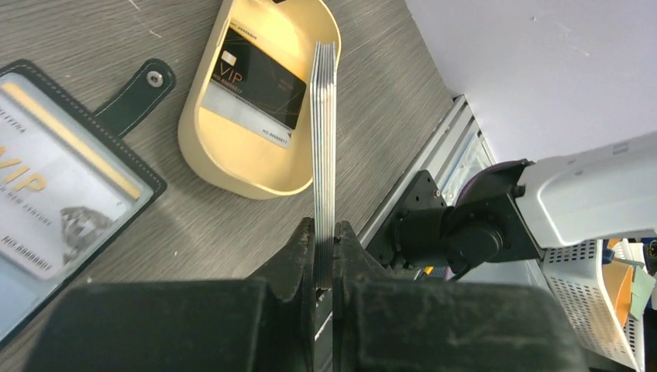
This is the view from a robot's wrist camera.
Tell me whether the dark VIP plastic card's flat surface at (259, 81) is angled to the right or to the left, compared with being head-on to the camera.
right
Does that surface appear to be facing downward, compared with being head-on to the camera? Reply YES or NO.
NO
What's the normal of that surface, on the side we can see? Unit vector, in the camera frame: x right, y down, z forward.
x=0.66, y=-0.17, z=-0.74
